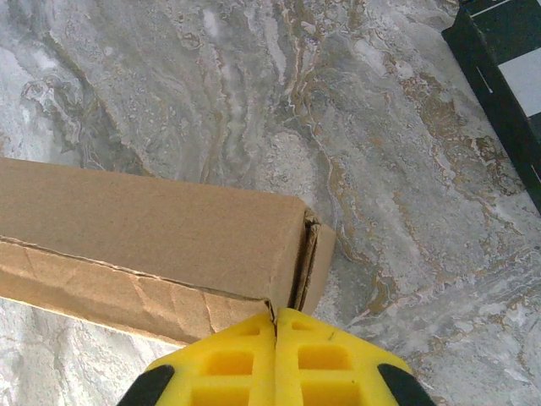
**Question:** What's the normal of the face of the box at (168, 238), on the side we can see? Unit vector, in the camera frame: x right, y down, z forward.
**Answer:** (-0.11, -0.75, -0.65)

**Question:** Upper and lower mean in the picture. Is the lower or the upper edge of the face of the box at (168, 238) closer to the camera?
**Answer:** Lower.

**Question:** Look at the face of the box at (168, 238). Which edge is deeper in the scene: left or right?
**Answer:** Left.

